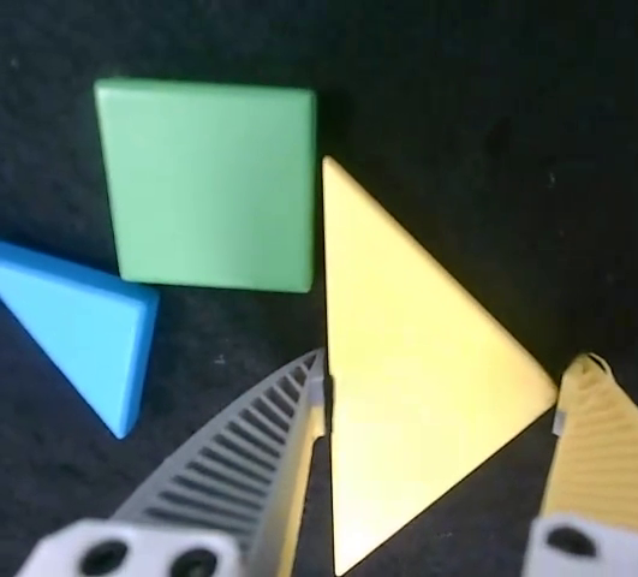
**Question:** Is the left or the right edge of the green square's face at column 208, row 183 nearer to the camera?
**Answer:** right

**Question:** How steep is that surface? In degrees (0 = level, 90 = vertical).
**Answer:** 2 degrees

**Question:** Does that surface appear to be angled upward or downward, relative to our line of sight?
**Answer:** down

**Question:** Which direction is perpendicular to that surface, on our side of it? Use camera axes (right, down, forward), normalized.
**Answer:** [-0.10, 0.44, -0.89]

